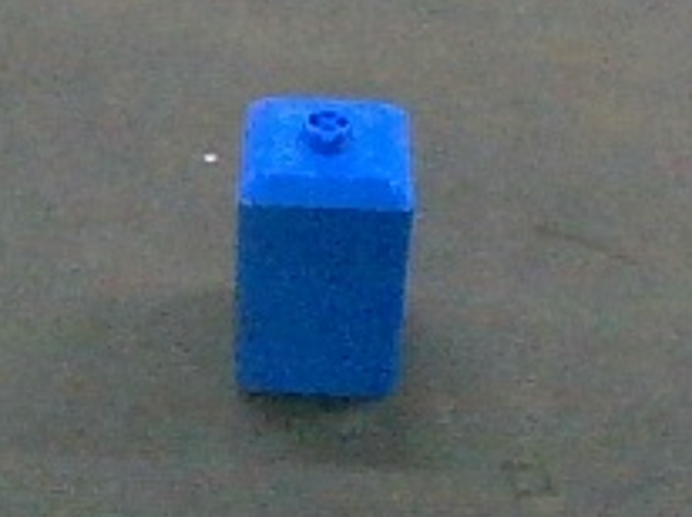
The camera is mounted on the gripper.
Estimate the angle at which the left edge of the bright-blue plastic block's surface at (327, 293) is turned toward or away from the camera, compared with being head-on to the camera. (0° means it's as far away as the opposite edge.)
0°
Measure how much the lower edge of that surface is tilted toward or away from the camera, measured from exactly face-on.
42° away from the camera
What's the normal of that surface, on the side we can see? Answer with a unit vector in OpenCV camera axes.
(0.01, 0.65, -0.76)
